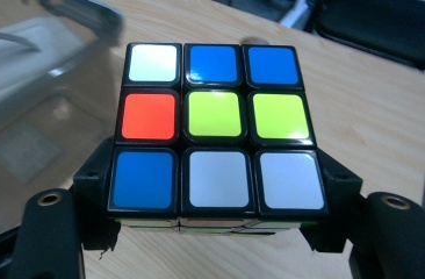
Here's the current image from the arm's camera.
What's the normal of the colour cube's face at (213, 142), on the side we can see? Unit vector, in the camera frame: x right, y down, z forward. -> (0.10, -0.39, -0.92)
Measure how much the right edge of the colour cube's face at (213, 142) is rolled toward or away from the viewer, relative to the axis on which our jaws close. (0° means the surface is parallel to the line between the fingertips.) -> toward by 2 deg
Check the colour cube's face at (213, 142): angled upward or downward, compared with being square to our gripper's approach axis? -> up
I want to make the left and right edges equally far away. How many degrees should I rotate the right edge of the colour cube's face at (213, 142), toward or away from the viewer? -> turn it toward the viewer by 7 deg
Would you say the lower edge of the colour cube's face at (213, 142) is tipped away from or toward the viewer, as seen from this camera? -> toward
